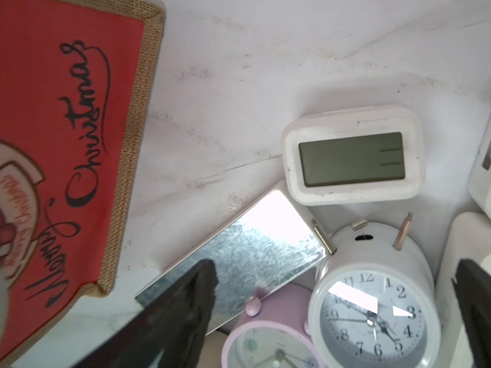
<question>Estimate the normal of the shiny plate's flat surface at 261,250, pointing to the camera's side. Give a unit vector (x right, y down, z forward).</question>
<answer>[-0.39, 0.39, -0.83]</answer>
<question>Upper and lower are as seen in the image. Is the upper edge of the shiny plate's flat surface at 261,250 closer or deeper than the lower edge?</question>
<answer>Closer.</answer>
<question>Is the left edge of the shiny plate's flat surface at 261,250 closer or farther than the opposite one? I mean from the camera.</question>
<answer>Farther.</answer>
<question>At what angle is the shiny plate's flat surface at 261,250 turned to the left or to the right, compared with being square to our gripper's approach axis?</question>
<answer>4 deg to the left.</answer>
